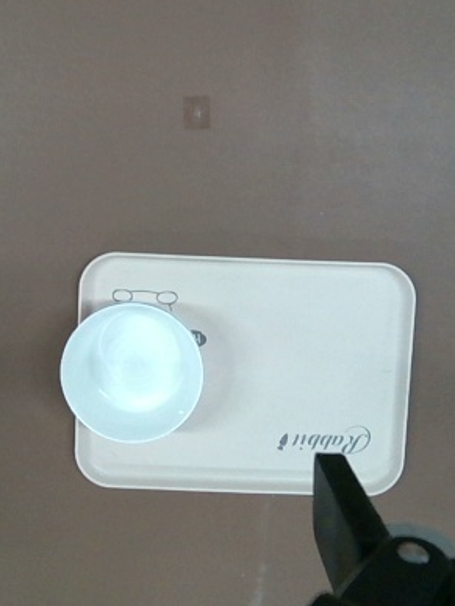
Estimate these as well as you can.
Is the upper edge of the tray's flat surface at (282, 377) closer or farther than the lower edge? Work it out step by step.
Normal (right, down, forward): [0.08, 0.18, -0.98]
Result: Closer
